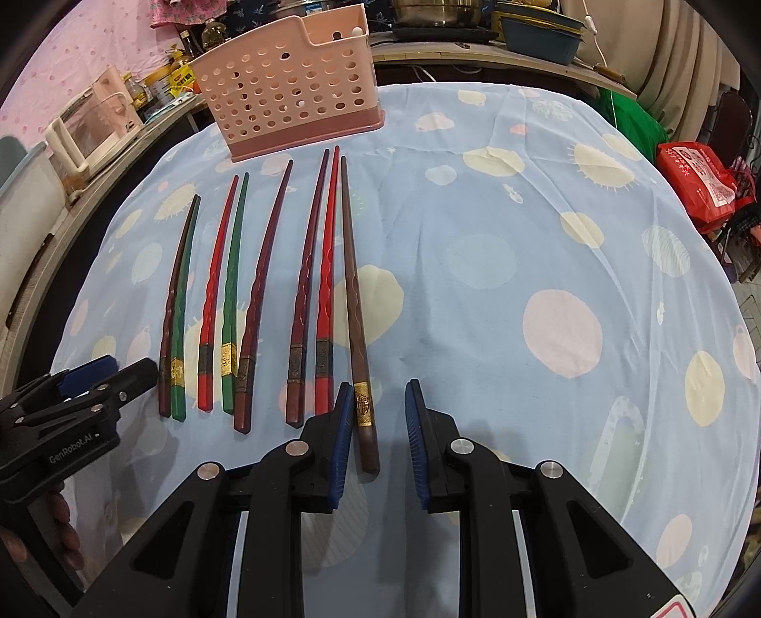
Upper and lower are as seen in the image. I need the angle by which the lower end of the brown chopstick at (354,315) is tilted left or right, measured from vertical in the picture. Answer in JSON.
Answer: {"direction": "right", "degrees": 5}
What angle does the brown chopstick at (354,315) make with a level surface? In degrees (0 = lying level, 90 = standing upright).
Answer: 1°.
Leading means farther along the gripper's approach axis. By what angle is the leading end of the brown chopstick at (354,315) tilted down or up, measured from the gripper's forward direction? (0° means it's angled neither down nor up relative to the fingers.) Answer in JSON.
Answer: {"direction": "up", "degrees": 44}
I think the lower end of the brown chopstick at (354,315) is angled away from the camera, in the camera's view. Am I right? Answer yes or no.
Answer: No.
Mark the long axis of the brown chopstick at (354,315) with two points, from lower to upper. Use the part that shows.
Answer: (372,473) and (343,156)
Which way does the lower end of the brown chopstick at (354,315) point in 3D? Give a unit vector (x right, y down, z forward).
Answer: [0.12, 0.83, -0.55]
